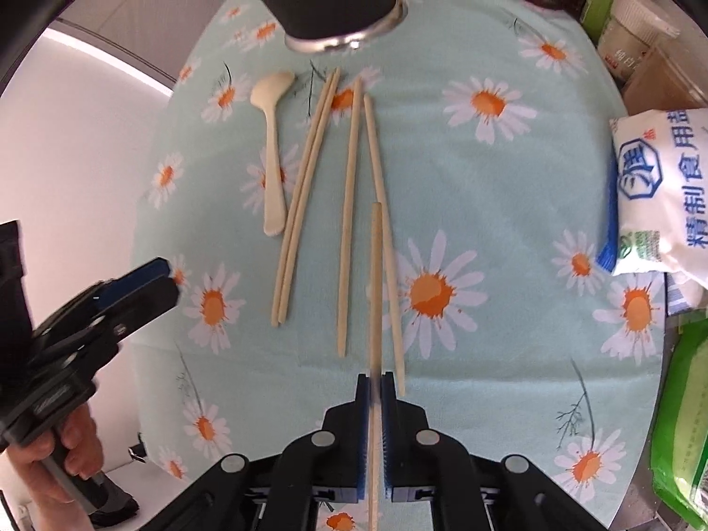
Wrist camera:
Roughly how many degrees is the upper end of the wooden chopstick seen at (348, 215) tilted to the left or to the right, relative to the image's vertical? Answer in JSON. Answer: {"direction": "right", "degrees": 4}
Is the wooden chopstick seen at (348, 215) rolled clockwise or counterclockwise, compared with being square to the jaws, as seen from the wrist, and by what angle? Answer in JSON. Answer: {"direction": "CW", "degrees": 2}
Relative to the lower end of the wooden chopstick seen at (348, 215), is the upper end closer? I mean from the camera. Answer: No
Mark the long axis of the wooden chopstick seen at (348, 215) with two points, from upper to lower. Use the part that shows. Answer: (359, 76) and (341, 357)
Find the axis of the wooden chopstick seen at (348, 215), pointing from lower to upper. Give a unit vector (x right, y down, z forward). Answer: [0.05, -0.99, 0.12]
